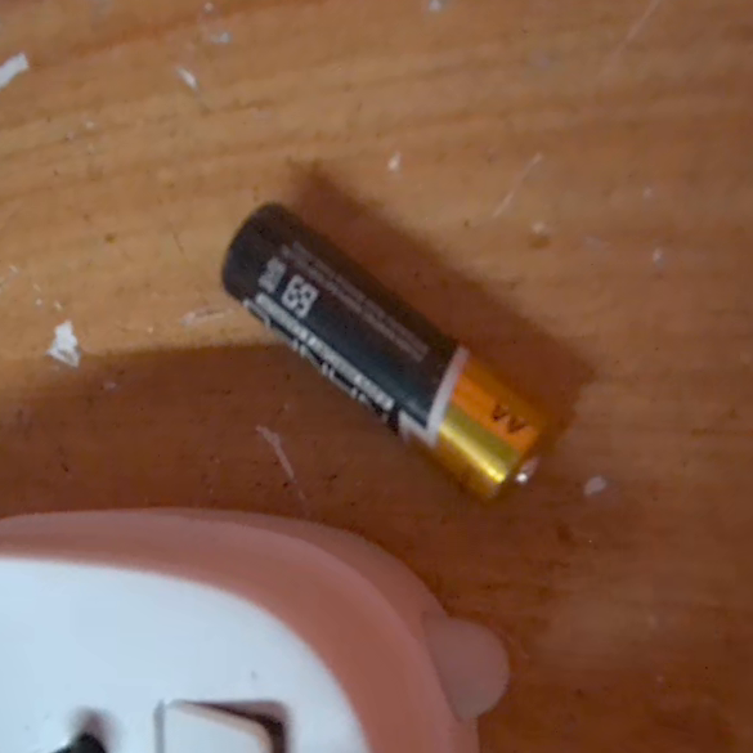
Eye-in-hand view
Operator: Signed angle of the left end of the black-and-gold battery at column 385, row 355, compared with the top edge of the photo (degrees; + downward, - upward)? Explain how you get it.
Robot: Ends: left column 234, row 238; right column 533, row 470
Result: -38
